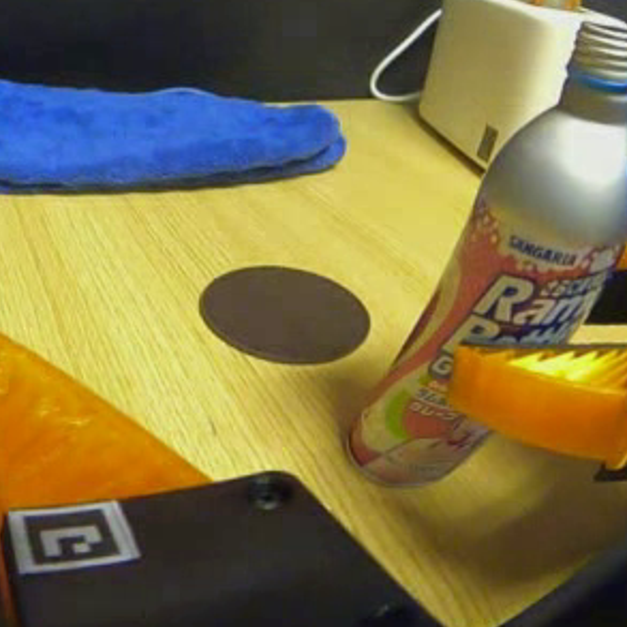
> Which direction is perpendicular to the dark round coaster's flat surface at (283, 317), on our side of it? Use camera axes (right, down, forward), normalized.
[0.26, -0.78, -0.56]
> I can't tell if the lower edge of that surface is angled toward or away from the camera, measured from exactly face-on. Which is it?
Toward the camera
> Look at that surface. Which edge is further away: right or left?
The right edge
